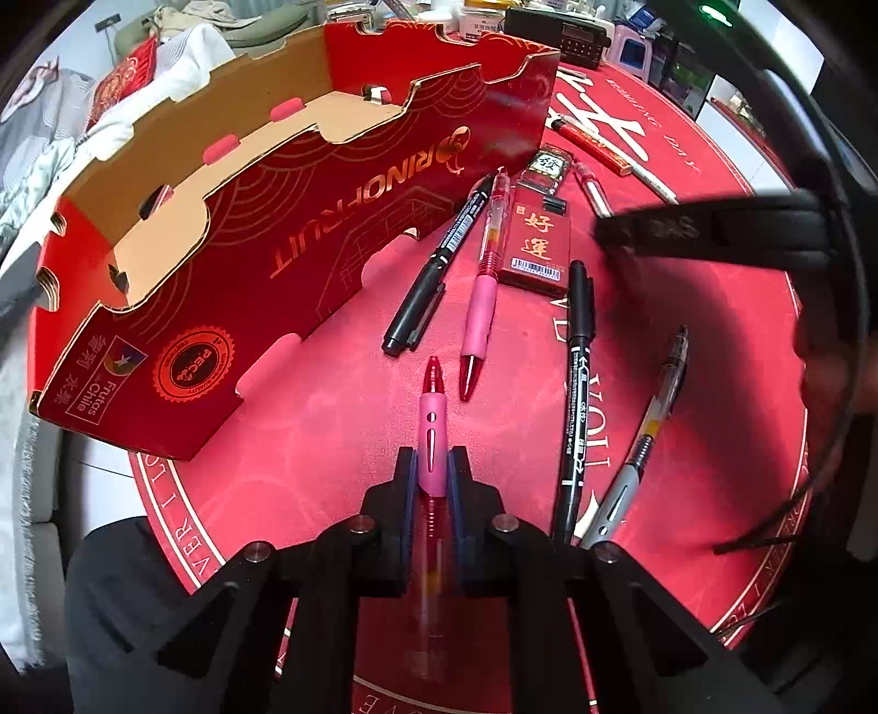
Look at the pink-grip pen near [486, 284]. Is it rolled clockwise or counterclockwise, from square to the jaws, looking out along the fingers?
Clockwise.
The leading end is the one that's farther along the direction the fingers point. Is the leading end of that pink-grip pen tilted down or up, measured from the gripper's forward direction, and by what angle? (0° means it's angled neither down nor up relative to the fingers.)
Up by 57 deg.
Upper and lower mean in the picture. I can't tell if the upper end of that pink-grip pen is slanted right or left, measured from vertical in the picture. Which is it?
Right.
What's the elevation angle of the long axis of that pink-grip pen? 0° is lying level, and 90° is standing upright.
2 deg.
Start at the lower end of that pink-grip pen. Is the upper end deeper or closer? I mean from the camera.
Deeper.
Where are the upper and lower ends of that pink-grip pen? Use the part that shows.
[504, 167] and [463, 401]
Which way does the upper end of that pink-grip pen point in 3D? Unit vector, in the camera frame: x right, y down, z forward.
x=0.21, y=-0.91, z=0.36
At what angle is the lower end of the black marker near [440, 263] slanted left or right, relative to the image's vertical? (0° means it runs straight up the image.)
Left by 29 deg.
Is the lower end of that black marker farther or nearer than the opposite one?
Nearer.
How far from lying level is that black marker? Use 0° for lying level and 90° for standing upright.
1 deg.
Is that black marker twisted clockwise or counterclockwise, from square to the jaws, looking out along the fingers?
Clockwise.
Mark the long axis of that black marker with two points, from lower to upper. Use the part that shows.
[390, 355] and [493, 172]
